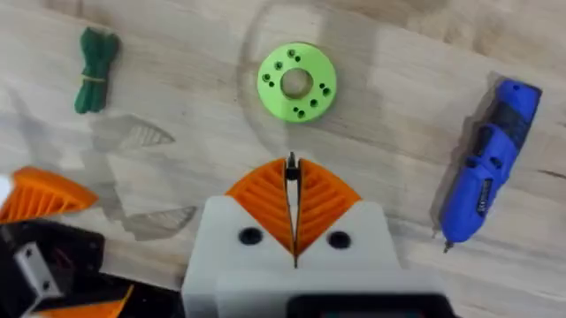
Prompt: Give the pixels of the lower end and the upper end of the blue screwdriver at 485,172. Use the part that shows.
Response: 446,253 and 528,83

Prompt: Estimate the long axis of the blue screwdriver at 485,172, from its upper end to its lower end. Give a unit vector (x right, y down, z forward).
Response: [-0.25, 0.91, 0.32]

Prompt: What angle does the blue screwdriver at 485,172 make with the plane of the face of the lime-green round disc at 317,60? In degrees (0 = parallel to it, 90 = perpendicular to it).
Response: 4 deg.

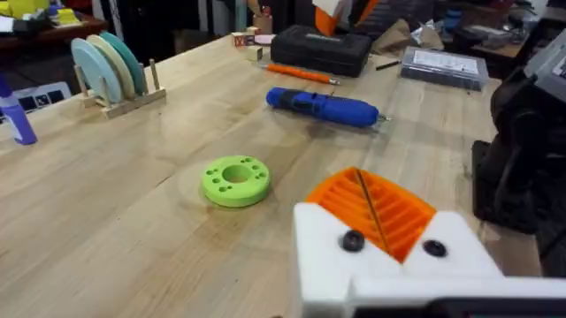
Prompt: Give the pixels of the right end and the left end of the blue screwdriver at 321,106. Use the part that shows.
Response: 378,119 and 266,94

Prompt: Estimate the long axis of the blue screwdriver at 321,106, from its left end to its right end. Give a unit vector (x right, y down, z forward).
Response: [0.91, 0.27, -0.30]

